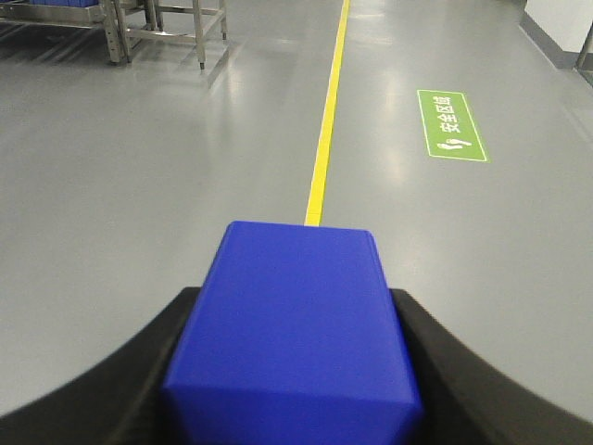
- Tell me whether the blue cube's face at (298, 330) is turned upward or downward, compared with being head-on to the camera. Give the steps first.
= Normal (right, down, forward): x=0.04, y=-0.87, z=-0.49
Result: Upward
